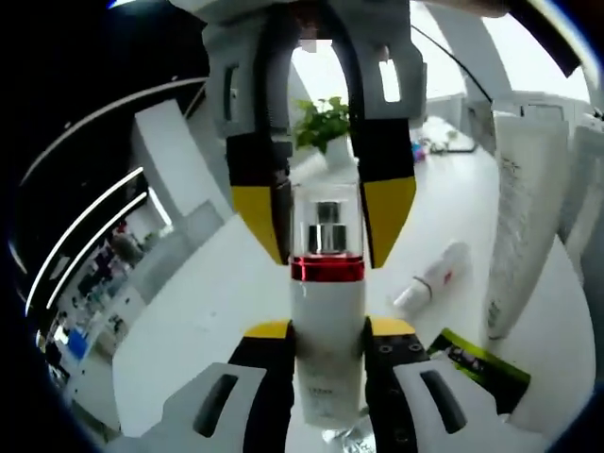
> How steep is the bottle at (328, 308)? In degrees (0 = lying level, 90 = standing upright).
50 degrees
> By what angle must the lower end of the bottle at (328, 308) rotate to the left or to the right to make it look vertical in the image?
0 degrees
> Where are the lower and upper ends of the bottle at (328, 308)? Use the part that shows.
(328, 429) and (326, 184)
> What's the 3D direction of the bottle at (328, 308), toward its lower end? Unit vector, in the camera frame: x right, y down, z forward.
x=0.01, y=1.00, z=-0.09
